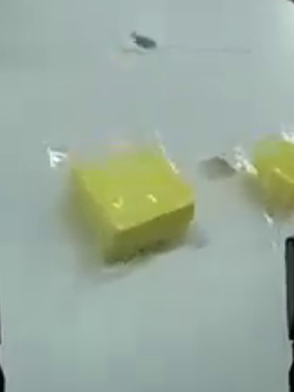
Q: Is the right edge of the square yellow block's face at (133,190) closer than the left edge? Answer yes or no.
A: No.
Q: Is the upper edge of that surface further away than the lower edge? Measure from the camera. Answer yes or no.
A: Yes.
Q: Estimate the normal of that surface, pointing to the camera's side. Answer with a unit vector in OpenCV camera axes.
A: [0.27, -0.63, -0.73]
